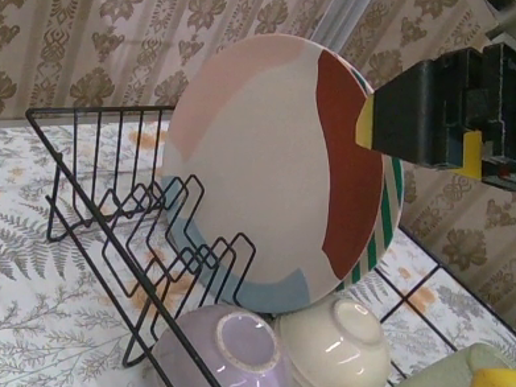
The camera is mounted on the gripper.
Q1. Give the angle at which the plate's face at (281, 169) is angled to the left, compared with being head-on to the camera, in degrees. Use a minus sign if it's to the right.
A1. 35

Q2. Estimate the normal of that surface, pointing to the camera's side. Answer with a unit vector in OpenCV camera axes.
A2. [-0.60, 0.02, -0.80]

